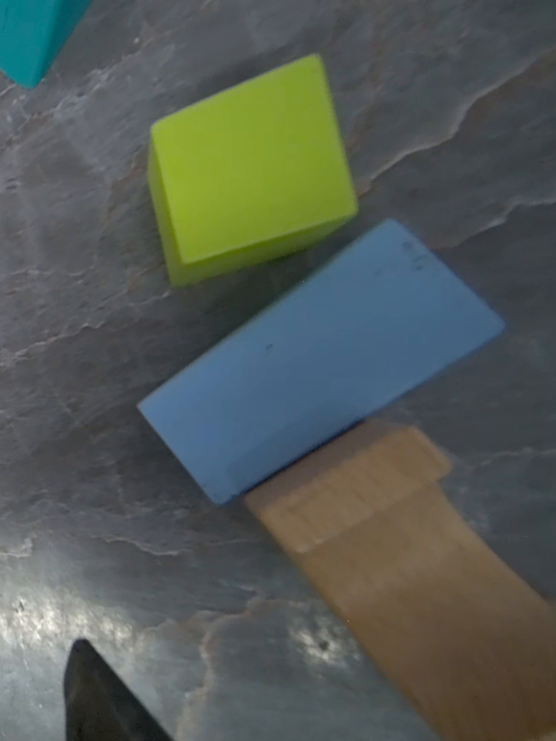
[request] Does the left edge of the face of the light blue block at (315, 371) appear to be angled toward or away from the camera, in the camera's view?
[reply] Toward
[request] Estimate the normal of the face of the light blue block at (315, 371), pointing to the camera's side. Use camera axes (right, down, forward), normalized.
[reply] x=0.21, y=0.00, z=-0.98
